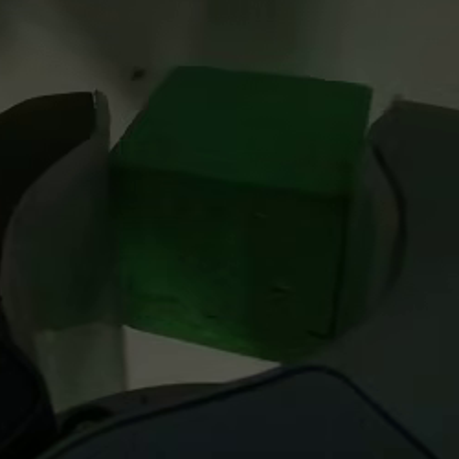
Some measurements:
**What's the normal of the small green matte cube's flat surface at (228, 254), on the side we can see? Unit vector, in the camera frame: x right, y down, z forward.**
[-0.19, 0.49, -0.85]

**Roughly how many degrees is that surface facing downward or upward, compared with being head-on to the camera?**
Downward by 32 deg

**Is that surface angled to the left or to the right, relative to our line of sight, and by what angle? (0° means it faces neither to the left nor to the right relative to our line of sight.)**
To the left by 13 deg

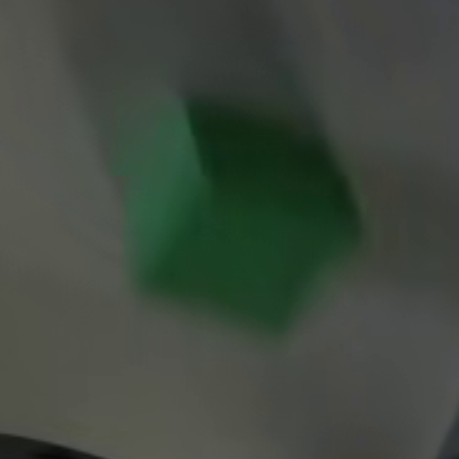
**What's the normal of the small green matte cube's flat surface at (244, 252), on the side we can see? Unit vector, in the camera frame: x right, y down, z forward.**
[0.18, 0.58, -0.80]

